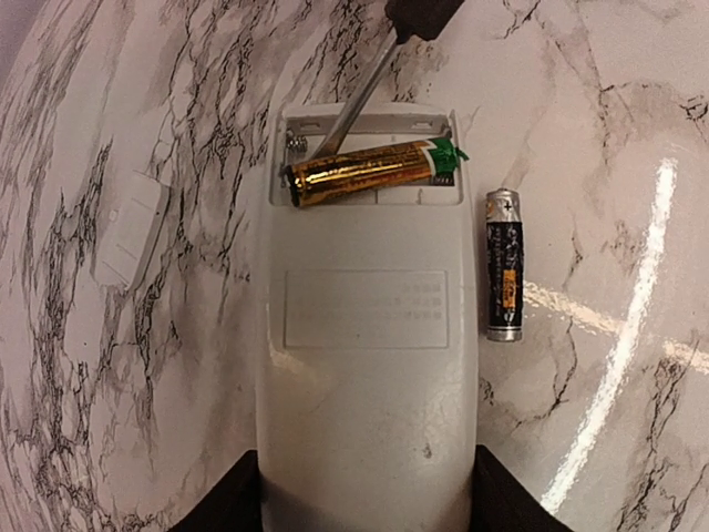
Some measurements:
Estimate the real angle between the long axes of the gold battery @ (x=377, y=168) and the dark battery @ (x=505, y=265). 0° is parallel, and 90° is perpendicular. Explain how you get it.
Ends: left (x=288, y=188); right (x=465, y=152)
Axis, right to left (right, down, forward): x=-0.97, y=0.23, z=-0.07
Other ends: upper (x=502, y=188); lower (x=505, y=341)
Other axis, lower to upper: x=0.02, y=-1.00, z=0.08
Result: 75 degrees
